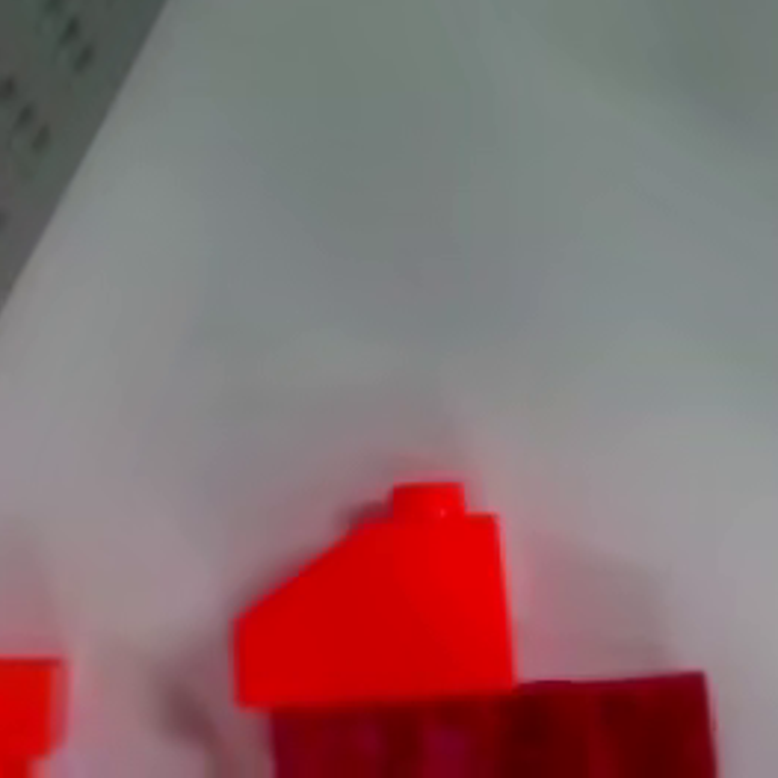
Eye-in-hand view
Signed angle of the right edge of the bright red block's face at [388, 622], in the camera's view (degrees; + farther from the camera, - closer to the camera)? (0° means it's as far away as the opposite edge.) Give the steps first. Normal (right, down, forward): (0.04, -0.10, -0.99)
Result: 2
